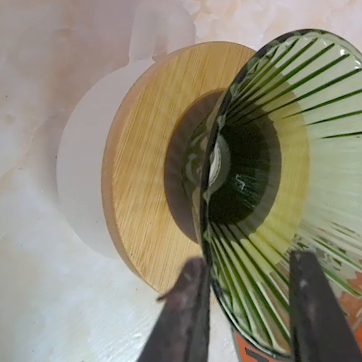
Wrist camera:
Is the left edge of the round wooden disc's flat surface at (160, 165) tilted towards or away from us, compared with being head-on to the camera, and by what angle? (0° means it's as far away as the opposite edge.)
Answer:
towards by 25 degrees
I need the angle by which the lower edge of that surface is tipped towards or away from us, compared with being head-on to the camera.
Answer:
away by 6 degrees
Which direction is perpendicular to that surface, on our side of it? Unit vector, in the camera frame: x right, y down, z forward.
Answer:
[0.46, 0.12, -0.88]
